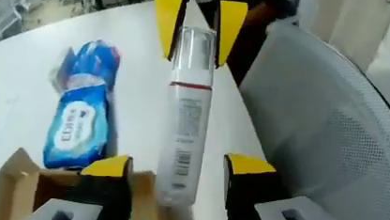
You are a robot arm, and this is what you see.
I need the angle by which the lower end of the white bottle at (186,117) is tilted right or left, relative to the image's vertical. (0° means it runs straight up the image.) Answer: left by 7°
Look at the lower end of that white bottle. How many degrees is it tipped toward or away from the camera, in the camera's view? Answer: toward the camera by 2°
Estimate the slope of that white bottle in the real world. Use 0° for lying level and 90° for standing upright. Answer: 32°
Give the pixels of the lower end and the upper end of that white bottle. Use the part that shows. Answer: (175,206) and (196,27)
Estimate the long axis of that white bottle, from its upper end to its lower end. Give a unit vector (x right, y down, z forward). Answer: x=-0.10, y=0.99, z=-0.07
